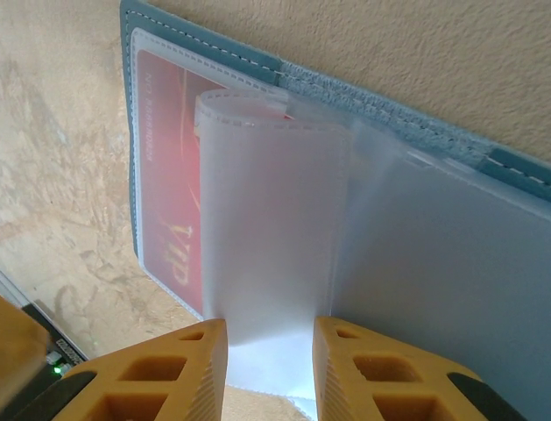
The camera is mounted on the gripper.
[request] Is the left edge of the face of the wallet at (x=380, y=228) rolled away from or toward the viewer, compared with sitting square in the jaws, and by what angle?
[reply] 33° away from the viewer
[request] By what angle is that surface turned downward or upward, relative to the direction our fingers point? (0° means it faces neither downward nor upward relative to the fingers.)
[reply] 1° upward
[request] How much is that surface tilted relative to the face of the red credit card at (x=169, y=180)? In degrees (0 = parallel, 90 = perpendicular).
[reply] 3°
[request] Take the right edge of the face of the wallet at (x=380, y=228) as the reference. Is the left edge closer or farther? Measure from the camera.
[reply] Farther
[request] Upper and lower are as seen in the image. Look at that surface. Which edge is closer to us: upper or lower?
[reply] The upper edge
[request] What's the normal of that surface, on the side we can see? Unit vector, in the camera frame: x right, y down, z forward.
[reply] [-0.55, 0.37, -0.75]
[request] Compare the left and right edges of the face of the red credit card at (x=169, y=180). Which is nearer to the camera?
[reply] The right edge
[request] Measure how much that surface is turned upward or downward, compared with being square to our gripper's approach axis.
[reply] 1° downward
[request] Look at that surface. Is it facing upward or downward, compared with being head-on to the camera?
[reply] Downward
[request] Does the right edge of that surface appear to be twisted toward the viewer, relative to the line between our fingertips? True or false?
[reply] True
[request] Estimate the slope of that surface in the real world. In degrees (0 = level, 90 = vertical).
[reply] 2°
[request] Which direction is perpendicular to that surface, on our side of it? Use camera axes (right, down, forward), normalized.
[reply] [-0.58, 0.38, -0.72]
